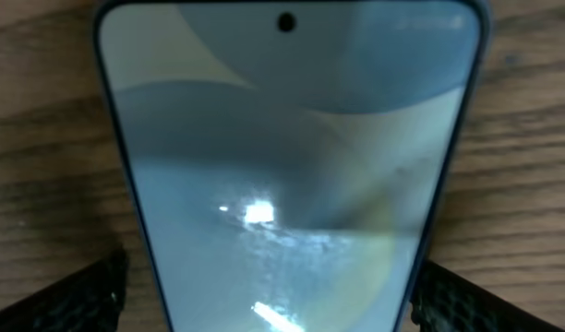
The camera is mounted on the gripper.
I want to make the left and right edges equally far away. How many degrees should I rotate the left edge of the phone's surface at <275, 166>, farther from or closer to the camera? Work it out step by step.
Normal (right, down, forward): x=0.02, y=0.45, z=-0.89
Result: 0 degrees

